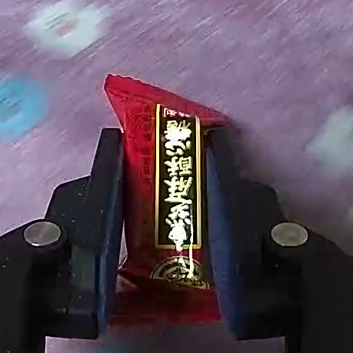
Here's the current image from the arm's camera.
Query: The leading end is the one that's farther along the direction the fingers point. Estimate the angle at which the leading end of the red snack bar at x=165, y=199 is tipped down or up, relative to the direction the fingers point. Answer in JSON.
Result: {"direction": "up", "degrees": 40}
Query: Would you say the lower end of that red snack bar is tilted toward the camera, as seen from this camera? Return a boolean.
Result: true
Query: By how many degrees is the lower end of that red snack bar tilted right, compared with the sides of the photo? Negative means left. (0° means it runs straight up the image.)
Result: -1
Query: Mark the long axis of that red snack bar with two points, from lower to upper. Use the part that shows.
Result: x=164, y=324 and x=166, y=72
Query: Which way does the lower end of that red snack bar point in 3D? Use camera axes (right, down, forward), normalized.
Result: (0.00, 0.97, -0.26)
